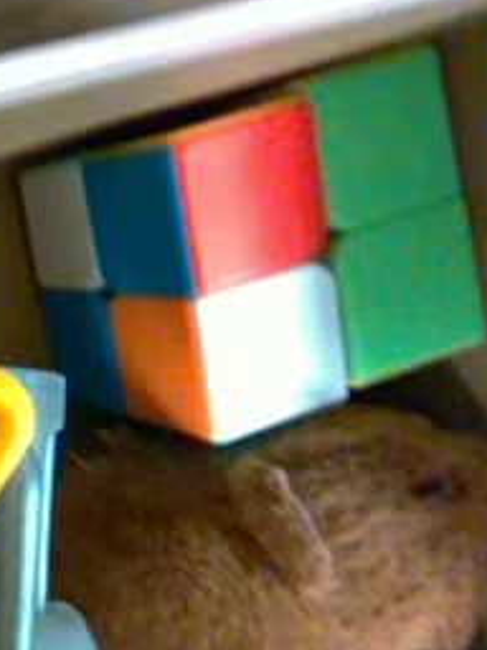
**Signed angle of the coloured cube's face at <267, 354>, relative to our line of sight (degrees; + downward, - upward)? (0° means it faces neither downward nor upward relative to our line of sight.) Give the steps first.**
Normal (right, down, forward): x=0.58, y=0.07, z=-0.81
Result: 7

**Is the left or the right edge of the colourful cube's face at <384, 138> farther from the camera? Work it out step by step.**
Normal (right, down, forward): x=0.59, y=0.05, z=-0.80
Result: Right

